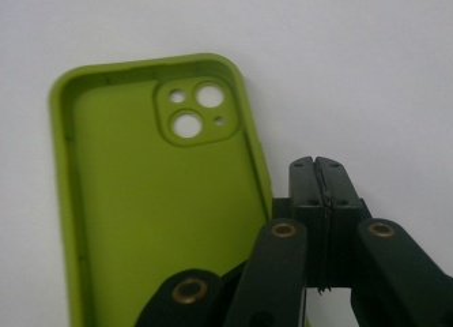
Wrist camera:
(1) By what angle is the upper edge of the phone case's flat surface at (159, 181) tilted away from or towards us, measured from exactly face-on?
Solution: Away from us by 13°.
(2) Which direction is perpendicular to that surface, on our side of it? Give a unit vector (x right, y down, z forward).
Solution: x=0.02, y=-0.29, z=-0.96
